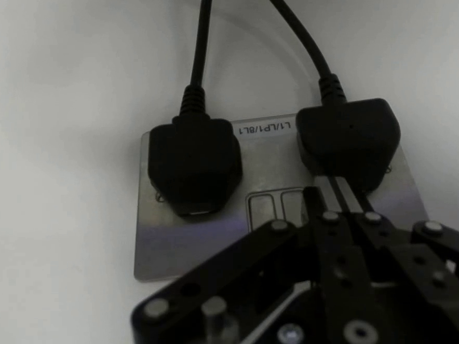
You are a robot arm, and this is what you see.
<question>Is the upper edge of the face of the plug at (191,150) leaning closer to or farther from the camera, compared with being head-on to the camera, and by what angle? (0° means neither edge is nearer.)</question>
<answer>33° farther from the camera</answer>
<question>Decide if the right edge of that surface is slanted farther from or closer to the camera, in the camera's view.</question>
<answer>closer to the camera</answer>
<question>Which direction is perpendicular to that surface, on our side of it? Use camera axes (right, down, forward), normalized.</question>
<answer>(-0.09, -0.49, -0.87)</answer>
